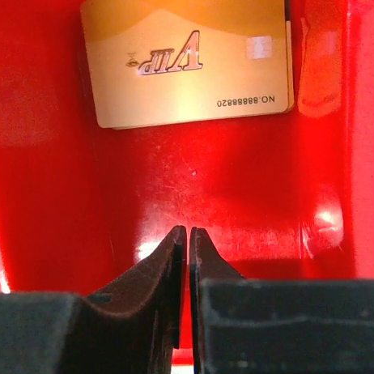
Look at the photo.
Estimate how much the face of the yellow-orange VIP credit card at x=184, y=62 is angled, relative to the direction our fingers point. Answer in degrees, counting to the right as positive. -8
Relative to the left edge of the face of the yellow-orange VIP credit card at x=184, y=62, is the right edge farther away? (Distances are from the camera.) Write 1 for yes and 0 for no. 0
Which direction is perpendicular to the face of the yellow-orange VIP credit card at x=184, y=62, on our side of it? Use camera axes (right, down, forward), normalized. [-0.16, 0.25, -0.96]
